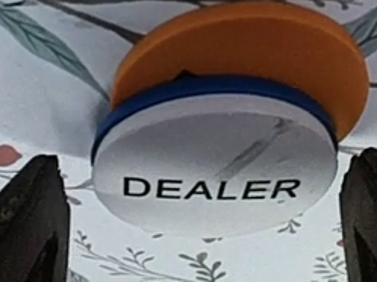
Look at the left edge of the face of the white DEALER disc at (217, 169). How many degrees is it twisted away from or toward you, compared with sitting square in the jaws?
1 degree toward
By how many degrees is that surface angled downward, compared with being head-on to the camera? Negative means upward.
53
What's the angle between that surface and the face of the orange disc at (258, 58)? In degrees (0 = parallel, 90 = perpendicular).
1 degree
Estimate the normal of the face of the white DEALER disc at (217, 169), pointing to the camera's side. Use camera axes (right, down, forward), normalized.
[0.01, 0.76, -0.65]
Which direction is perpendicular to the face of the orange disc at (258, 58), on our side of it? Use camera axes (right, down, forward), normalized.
[0.03, 0.76, -0.65]
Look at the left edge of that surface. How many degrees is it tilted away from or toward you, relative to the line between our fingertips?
2 degrees toward
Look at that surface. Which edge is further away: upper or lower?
lower
